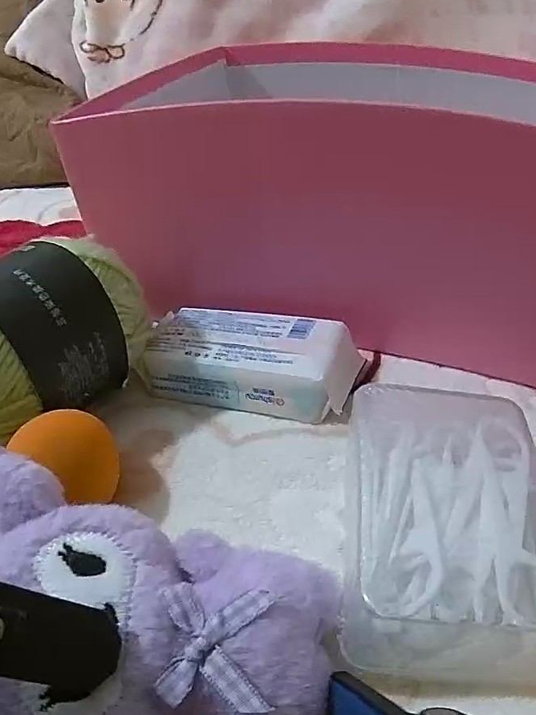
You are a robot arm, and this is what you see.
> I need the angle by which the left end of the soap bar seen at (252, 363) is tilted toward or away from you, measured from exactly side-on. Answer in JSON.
{"direction": "away", "degrees": 22}
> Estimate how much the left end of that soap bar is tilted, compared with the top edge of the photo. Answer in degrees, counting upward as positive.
7
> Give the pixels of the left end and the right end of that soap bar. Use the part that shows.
(139, 350) and (364, 379)
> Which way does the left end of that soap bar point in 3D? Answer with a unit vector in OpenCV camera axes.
(-0.94, -0.11, 0.34)
